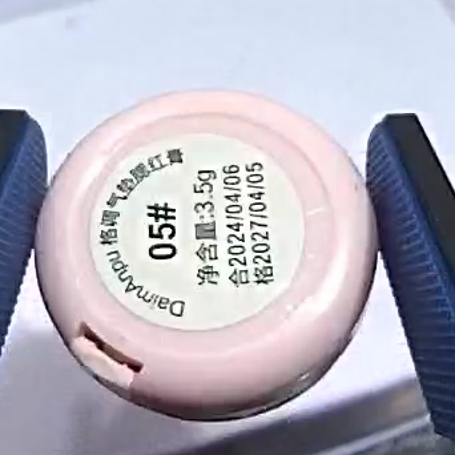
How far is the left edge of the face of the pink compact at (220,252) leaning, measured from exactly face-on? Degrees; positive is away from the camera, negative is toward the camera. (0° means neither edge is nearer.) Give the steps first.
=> Normal (right, down, forward): x=-0.04, y=-0.39, z=-0.92
Result: 3
